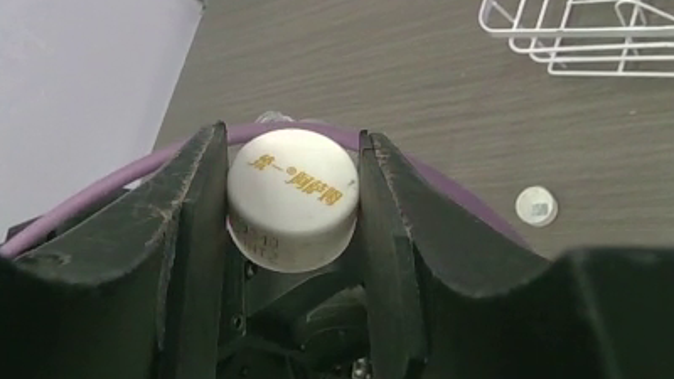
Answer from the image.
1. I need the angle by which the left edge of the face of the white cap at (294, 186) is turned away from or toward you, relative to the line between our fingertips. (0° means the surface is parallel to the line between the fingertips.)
toward me by 2°
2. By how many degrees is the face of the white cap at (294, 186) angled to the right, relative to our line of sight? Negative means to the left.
1
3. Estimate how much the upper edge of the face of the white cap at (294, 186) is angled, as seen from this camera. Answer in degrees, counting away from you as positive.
29
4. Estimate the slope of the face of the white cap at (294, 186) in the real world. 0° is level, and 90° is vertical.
42°
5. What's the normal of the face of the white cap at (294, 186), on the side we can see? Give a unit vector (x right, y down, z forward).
x=0.08, y=-0.48, z=-0.87
